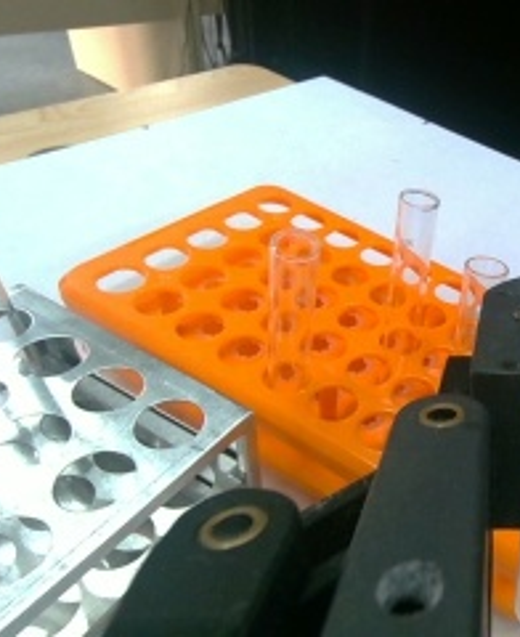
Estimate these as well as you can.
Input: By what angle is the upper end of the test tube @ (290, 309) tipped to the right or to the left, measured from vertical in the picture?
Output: right by 5°
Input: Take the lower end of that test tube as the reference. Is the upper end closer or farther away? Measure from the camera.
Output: closer
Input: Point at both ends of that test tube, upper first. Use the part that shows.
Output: (296, 230) and (283, 389)
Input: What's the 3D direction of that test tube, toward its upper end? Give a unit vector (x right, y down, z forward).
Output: (0.02, -0.68, -0.73)
